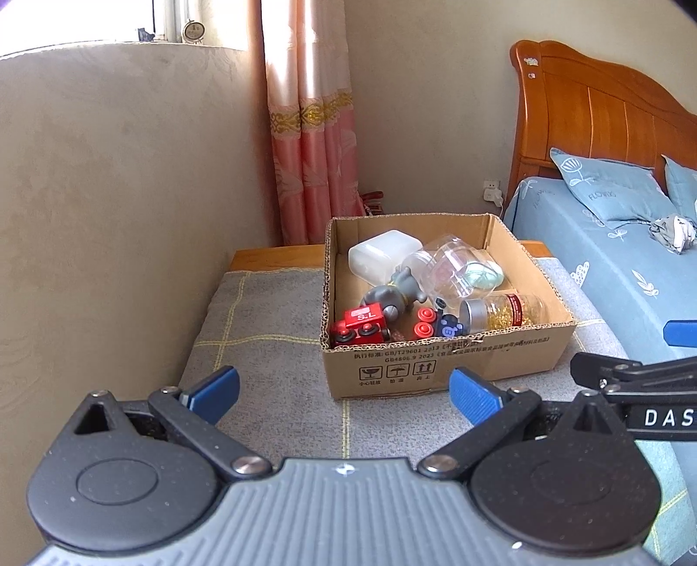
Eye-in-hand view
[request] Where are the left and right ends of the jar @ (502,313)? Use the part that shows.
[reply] (459,318) and (545,306)
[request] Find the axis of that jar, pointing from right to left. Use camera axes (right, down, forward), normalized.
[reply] x=-0.99, y=0.10, z=0.07
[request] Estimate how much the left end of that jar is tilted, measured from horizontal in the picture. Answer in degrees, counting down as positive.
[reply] 8
